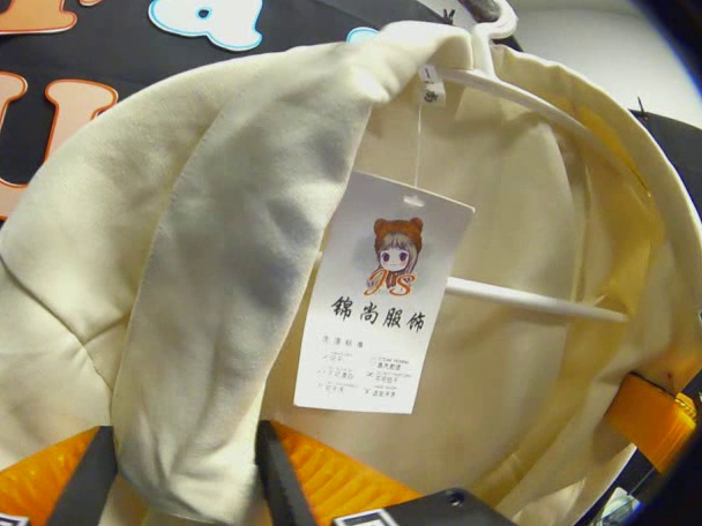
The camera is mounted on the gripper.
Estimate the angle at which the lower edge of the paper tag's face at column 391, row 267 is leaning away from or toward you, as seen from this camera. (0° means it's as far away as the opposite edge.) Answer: away by 10 degrees
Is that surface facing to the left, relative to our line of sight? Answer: no
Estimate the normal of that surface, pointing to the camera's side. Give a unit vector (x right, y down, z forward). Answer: [0.36, 0.14, -0.92]
